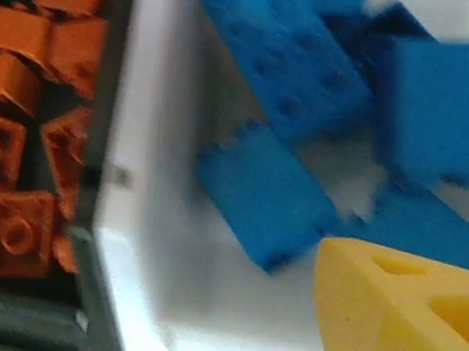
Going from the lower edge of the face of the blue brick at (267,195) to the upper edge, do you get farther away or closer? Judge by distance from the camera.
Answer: farther away
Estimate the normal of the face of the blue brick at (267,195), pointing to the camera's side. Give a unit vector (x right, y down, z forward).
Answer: [-0.19, -0.23, -0.96]
